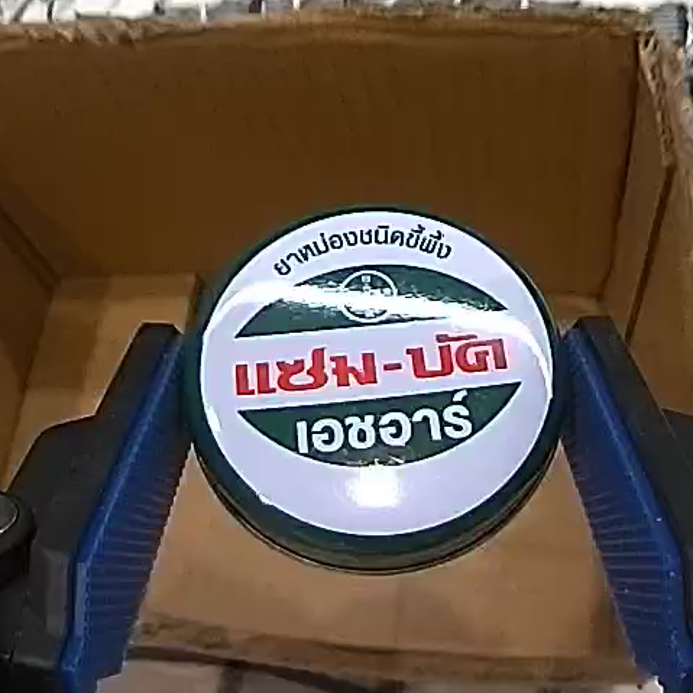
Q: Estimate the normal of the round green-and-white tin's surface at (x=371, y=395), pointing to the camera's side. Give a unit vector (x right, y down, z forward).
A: [-0.04, -0.39, -0.92]
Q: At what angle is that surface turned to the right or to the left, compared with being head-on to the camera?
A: left by 1°
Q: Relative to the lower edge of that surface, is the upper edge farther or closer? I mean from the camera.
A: farther
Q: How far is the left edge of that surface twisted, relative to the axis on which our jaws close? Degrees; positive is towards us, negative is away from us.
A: -1
